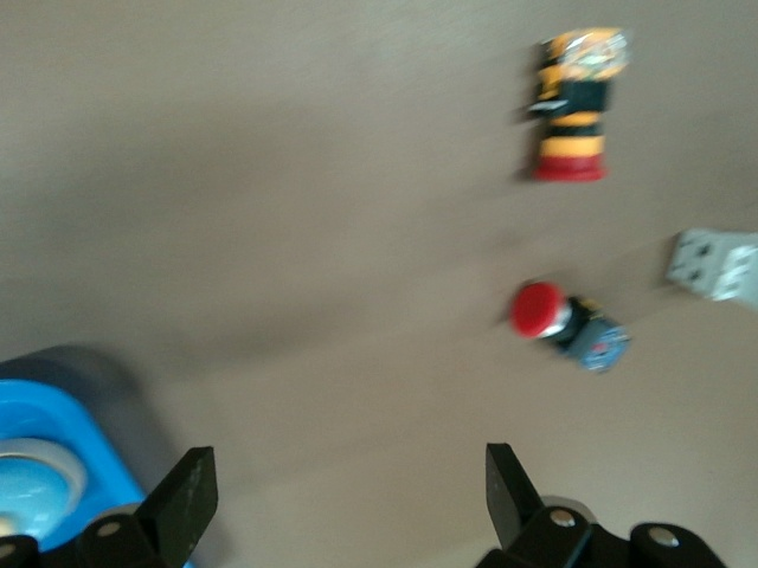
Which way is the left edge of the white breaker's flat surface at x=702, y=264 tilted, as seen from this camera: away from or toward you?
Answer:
Away from me.
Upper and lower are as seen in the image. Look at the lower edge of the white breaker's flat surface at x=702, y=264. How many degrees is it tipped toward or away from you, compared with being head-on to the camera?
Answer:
Toward me by 3 degrees.
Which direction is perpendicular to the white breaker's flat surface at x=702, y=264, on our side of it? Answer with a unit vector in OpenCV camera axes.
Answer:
[-0.98, -0.02, -0.18]
